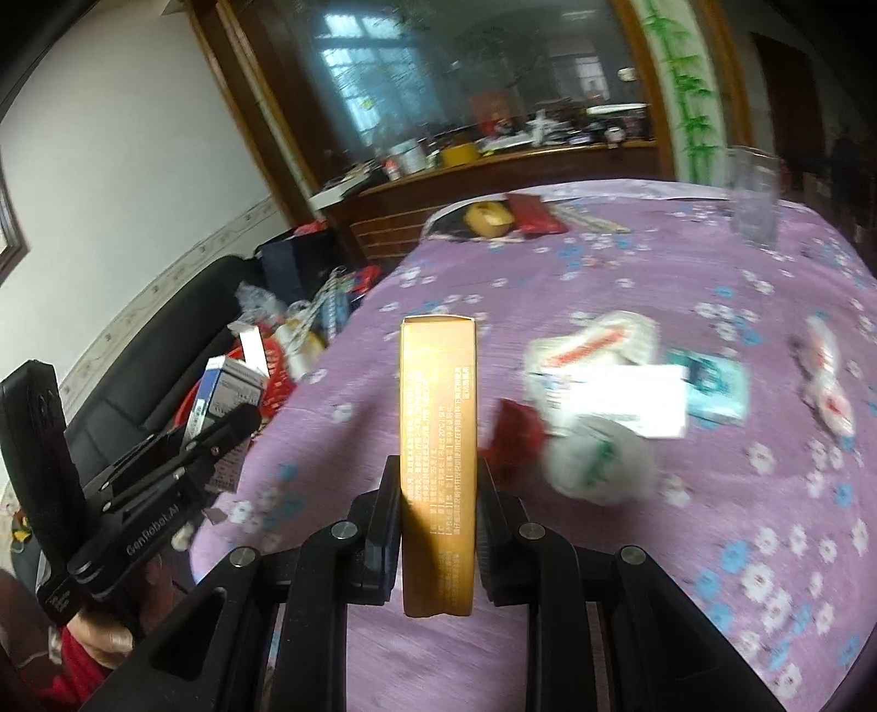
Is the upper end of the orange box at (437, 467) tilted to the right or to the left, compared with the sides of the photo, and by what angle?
To the left by 1 degree.

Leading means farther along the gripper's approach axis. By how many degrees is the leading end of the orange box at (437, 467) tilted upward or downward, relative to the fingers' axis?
Upward by 67 degrees.

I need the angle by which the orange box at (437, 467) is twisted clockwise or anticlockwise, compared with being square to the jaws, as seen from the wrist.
Anticlockwise by 1 degree.

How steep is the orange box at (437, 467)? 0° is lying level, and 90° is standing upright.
36 degrees.

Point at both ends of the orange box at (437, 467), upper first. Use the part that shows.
(434, 315) and (440, 618)

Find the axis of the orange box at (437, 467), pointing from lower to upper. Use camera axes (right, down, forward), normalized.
[-0.02, -0.98, 0.21]

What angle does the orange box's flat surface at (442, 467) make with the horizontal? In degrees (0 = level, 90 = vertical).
40 degrees.

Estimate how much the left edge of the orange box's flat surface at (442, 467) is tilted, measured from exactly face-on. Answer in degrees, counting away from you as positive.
3

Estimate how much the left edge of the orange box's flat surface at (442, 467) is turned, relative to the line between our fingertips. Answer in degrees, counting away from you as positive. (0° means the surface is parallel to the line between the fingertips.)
5

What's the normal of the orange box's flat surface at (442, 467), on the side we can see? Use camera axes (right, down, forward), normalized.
[-0.07, -0.21, -0.98]

